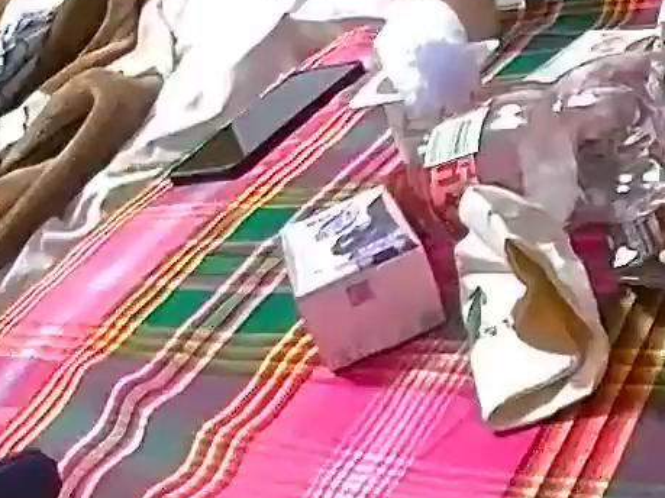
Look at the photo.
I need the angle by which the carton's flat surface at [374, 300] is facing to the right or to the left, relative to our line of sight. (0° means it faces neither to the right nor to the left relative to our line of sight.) to the right by 10 degrees
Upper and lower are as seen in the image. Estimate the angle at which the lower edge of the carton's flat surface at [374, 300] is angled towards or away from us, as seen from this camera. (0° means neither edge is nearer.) away from us by 25 degrees
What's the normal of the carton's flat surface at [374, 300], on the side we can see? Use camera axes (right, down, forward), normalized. x=0.11, y=0.36, z=-0.93
